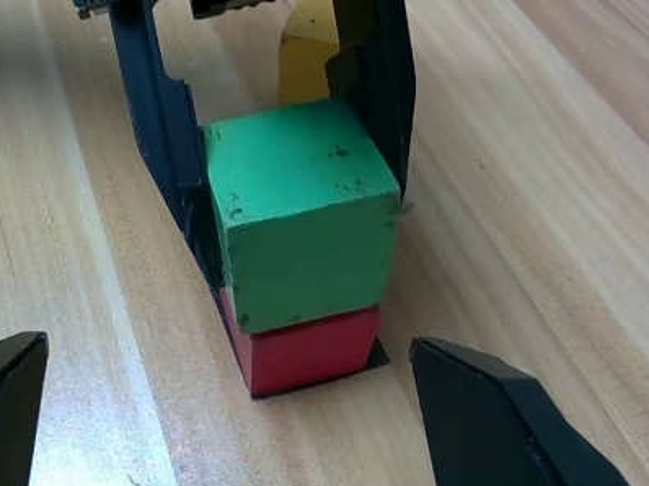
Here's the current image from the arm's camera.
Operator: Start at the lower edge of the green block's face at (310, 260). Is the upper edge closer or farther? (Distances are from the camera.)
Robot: closer
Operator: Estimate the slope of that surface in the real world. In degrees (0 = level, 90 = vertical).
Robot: 81°
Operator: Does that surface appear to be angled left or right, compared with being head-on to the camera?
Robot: right
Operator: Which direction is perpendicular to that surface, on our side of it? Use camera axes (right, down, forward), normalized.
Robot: (0.29, 0.68, -0.67)
